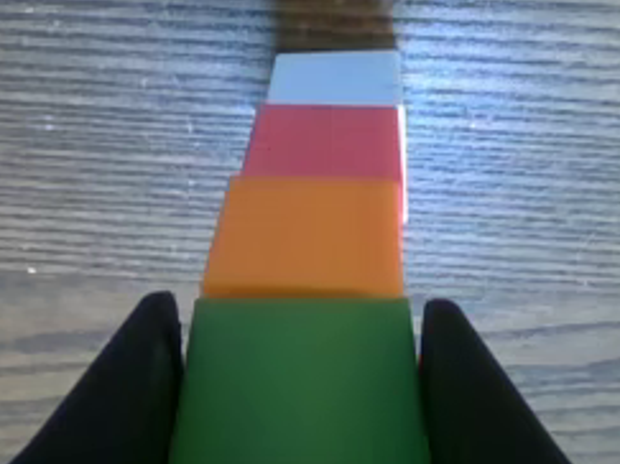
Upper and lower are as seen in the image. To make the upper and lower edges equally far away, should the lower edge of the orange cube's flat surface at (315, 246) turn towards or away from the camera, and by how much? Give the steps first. Normal (right, down, forward): x=0.02, y=-0.81, z=-0.59
Result: Turn it 53° away from the camera
